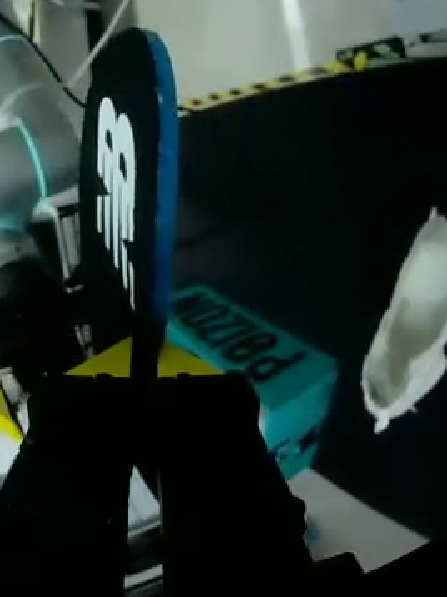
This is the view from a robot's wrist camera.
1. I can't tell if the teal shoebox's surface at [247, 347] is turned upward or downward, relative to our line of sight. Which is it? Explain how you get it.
Normal (right, down, forward): (-0.02, -0.88, -0.48)
Result: Up.
